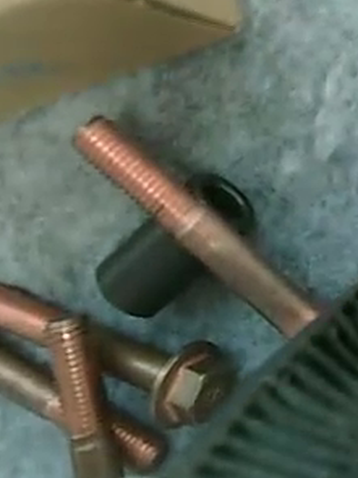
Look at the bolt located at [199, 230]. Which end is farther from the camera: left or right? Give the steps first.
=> Ends: left [81, 126]; right [307, 326]
Axis, right to left (right, down, forward): (-0.70, -0.68, 0.21)
Result: the left end
